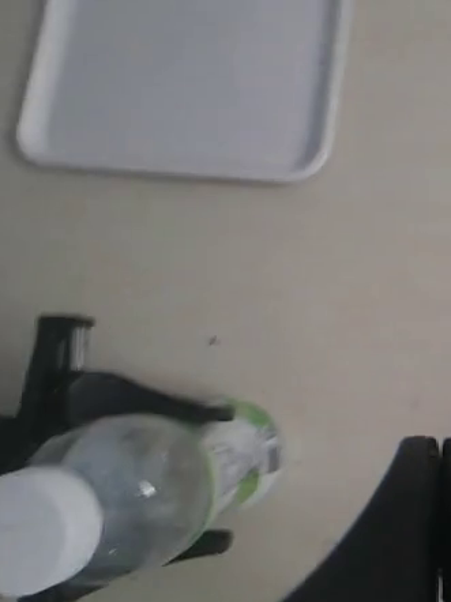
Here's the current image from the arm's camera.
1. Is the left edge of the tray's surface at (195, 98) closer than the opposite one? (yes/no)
No.
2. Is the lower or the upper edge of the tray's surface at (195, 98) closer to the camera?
The lower edge.
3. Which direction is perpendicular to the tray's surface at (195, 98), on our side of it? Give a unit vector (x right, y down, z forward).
x=-0.49, y=-0.20, z=-0.85
